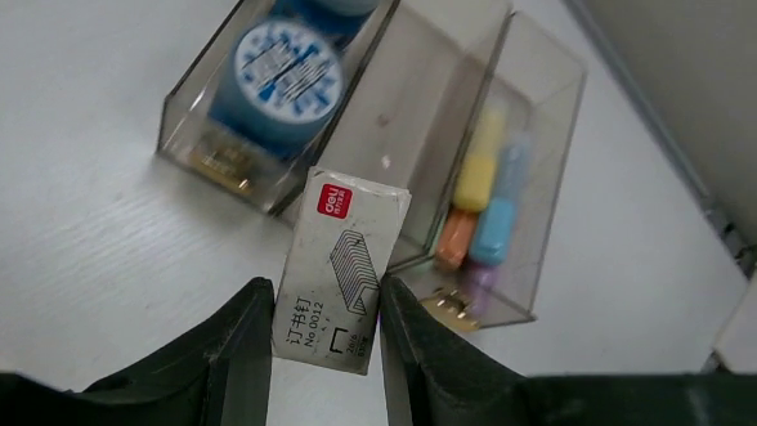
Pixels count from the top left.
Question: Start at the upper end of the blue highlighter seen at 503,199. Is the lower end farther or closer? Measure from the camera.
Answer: closer

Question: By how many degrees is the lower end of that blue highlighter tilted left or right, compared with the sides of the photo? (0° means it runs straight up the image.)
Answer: 16° left

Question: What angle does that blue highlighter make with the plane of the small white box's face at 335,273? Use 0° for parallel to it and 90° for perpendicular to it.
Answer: 30°

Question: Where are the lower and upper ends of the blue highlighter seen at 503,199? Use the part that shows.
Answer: 484,264 and 523,132

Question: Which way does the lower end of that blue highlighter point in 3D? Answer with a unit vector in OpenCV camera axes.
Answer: (-0.34, 0.77, -0.54)

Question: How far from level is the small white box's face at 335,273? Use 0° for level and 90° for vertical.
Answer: 28°

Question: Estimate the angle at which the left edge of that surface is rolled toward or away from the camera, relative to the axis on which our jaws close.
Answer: 4° toward the camera

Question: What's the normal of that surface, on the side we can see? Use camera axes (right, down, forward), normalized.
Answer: (0.13, 0.01, -0.99)

